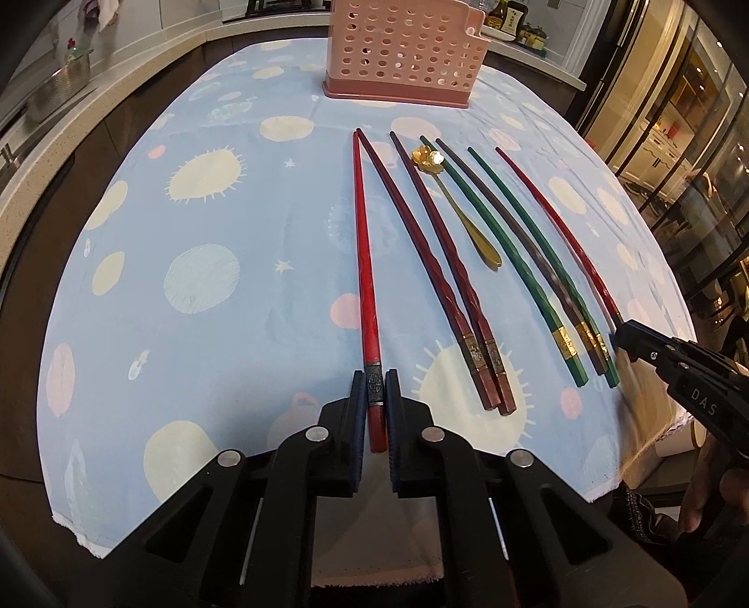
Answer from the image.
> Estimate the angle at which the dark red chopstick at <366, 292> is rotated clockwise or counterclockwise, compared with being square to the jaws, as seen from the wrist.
6 degrees counterclockwise.
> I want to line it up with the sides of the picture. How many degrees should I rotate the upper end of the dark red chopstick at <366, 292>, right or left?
Turn it 5 degrees right.
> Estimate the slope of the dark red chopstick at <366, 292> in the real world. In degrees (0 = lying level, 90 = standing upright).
1 degree.
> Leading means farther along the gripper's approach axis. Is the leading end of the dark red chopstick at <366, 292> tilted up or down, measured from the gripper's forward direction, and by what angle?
46 degrees up.
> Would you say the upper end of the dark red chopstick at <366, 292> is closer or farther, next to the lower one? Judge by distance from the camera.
Farther.
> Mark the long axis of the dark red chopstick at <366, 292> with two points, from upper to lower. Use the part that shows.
<355, 131> and <380, 452>
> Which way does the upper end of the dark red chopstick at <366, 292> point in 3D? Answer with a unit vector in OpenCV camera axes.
(-0.08, -0.88, 0.47)
